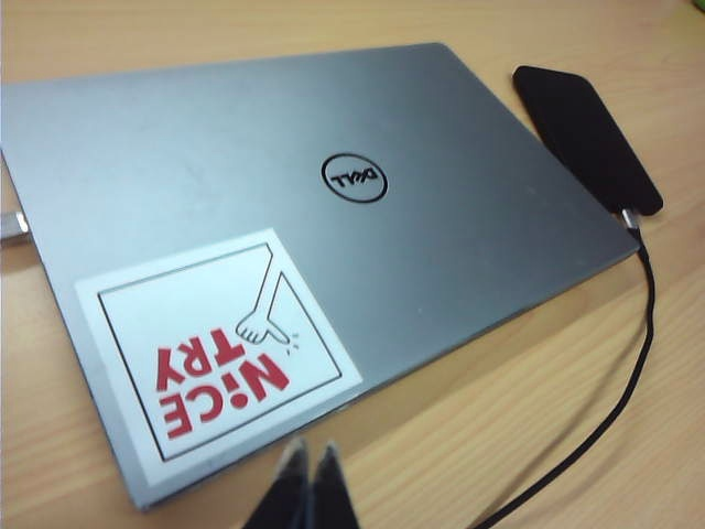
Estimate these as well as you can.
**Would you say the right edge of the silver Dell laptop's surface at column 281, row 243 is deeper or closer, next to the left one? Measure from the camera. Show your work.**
Normal (right, down, forward): [0.26, -0.57, -0.77]
Result: Deeper

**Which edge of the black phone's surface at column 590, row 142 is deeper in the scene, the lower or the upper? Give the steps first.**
Normal (right, down, forward): [0.26, -0.56, -0.78]
Result: Upper

